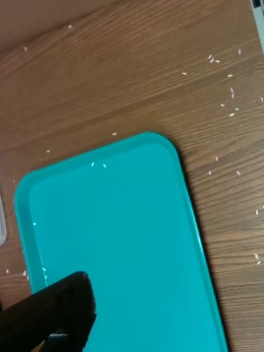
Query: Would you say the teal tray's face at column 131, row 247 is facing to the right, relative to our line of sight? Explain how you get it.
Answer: Normal (right, down, forward): (-0.57, 0.00, -0.82)
Result: No
